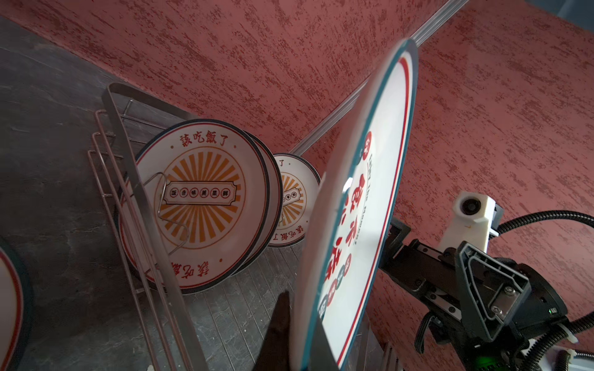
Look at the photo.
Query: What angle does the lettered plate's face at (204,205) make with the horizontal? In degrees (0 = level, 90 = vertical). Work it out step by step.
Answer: Normal (right, down, forward): [-0.08, -0.27, -0.96]
Up: [0.74, -0.60, -0.29]
Result: 68 deg
